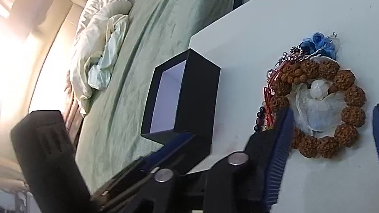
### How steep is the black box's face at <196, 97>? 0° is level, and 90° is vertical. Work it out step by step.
Normal (right, down, forward): (0.56, -0.18, -0.81)
Up: (-0.81, -0.32, -0.49)
Result: 90°

